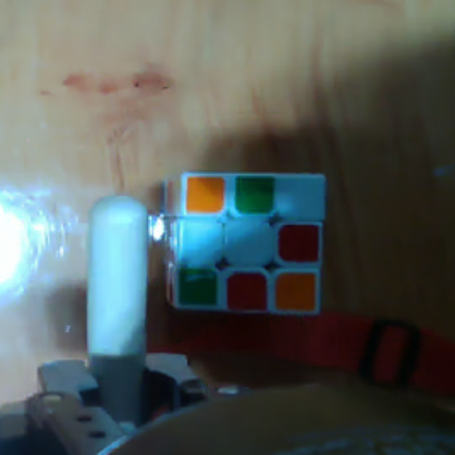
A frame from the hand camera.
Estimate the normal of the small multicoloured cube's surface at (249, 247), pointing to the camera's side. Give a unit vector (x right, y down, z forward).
[0.17, 0.03, -0.98]

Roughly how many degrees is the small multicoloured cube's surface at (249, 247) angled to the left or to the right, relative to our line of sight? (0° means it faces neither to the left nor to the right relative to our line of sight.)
11° right.

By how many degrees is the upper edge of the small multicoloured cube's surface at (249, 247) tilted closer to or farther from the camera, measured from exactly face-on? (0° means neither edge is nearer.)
3° closer.

